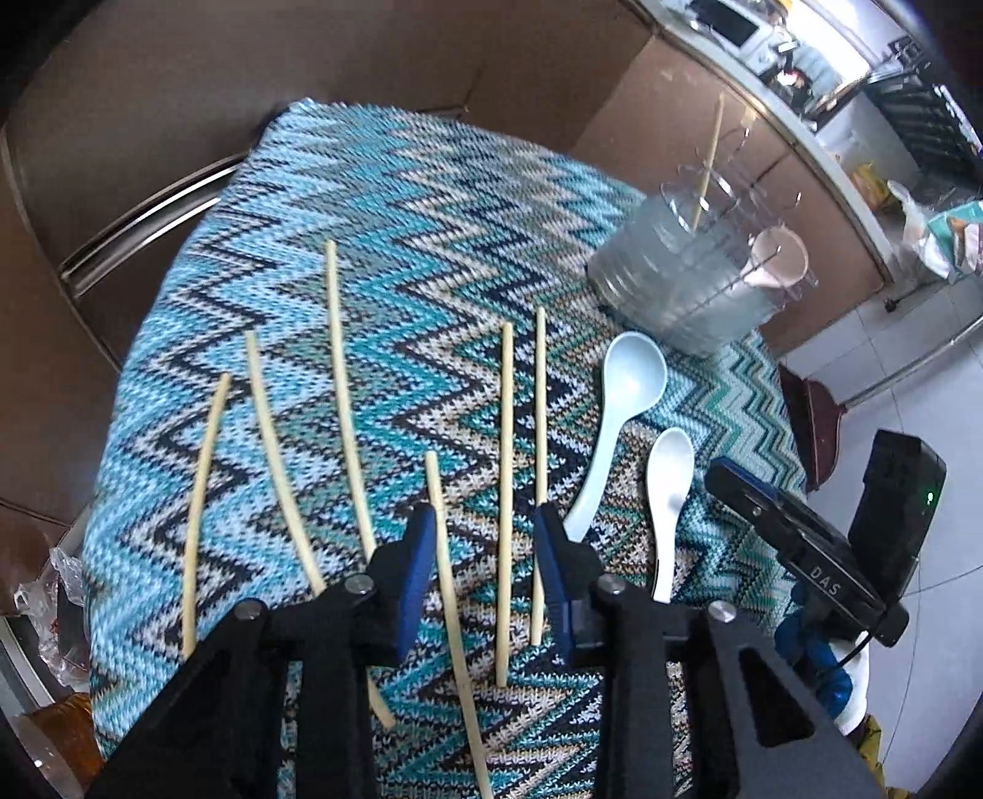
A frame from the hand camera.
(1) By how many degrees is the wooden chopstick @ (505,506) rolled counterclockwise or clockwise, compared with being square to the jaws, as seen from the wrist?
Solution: 2 degrees CW
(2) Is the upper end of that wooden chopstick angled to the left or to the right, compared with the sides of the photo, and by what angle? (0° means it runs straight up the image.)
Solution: 1 degree right
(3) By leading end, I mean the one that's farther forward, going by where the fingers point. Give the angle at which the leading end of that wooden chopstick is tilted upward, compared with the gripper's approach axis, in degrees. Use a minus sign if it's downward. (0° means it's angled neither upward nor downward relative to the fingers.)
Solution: 50
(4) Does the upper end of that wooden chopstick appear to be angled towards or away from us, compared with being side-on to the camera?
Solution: away
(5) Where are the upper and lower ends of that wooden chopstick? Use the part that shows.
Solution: (507,322) and (501,687)
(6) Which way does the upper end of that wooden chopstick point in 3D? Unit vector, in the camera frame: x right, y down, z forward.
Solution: [0.02, -0.90, 0.45]
